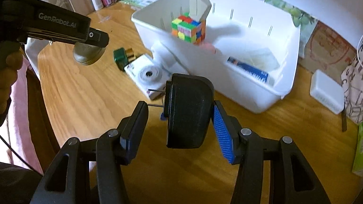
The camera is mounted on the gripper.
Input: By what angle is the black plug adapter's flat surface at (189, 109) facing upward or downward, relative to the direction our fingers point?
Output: Upward by 8 deg
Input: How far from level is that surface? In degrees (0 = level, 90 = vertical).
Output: 48 deg
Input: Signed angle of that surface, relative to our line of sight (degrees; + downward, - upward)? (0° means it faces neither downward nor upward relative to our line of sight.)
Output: 24
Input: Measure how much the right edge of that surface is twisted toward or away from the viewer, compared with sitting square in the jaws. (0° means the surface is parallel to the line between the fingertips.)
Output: Away from the viewer by 6 deg
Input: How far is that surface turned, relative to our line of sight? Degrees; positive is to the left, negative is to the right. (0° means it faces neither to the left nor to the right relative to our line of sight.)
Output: -11
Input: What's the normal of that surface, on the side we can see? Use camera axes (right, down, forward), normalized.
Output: [0.13, 0.35, -0.93]
